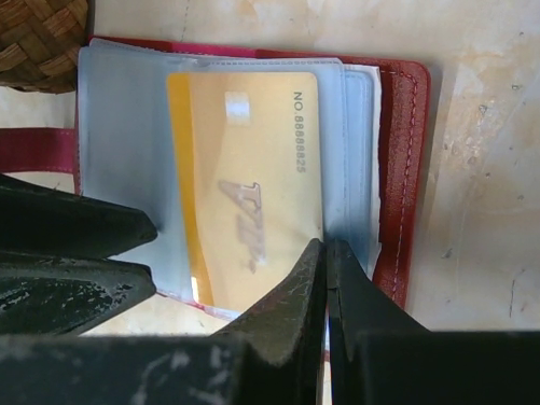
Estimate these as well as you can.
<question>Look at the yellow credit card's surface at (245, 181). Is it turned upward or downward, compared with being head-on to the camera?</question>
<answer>Downward.</answer>
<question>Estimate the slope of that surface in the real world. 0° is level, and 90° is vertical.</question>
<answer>6°.</answer>
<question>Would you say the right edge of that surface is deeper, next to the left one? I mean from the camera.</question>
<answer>No.</answer>
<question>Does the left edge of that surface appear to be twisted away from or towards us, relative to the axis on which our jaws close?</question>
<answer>Away from us.</answer>
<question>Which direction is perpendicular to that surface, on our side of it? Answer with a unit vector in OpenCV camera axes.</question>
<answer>(-0.51, 0.28, -0.81)</answer>
